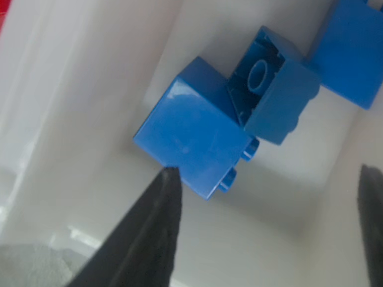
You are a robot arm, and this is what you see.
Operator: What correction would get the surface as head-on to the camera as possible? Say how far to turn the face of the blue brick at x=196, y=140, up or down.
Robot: turn it 26 degrees up
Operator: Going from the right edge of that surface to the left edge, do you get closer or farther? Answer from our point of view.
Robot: farther
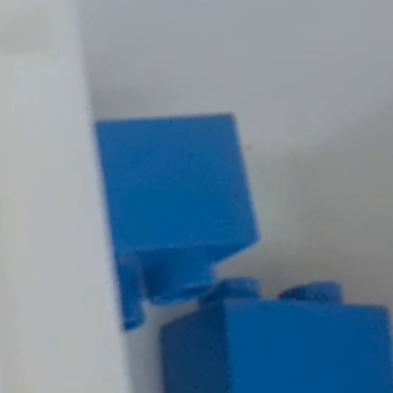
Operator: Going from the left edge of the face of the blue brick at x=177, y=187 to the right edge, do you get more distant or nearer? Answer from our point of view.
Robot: more distant
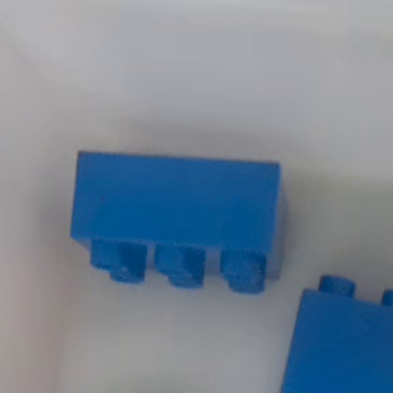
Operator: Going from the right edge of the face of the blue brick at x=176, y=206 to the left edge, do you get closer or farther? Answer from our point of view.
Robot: farther
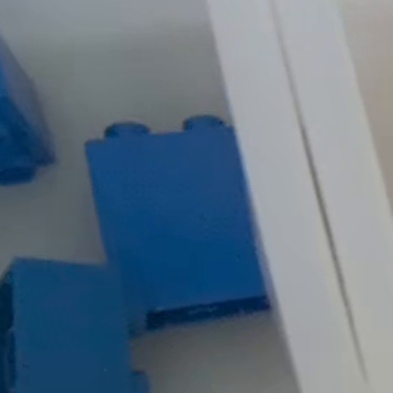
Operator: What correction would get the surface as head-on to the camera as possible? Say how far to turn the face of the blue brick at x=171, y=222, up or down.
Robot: turn it 19 degrees down
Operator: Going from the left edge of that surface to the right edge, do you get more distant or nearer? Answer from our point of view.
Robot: nearer
